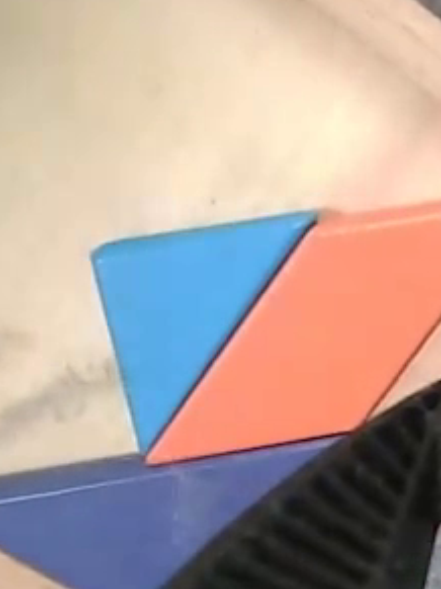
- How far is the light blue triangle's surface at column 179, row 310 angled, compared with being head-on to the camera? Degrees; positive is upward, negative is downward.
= -13
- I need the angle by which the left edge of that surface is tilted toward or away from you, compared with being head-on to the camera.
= away from me by 17°
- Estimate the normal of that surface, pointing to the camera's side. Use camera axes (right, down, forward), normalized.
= x=-0.24, y=0.20, z=-0.95
